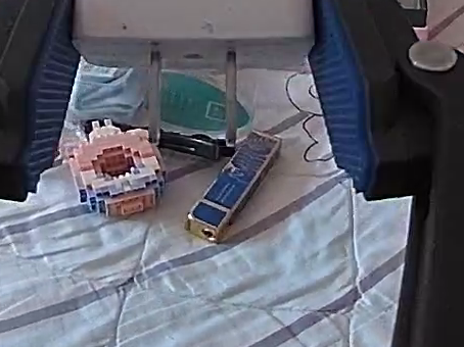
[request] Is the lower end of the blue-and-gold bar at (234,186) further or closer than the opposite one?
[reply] closer
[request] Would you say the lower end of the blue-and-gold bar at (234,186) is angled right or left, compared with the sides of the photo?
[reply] left
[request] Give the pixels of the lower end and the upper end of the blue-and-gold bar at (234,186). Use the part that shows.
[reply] (196,236) and (270,134)
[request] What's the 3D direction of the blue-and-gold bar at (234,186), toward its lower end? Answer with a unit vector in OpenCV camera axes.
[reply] x=-0.46, y=0.67, z=-0.58
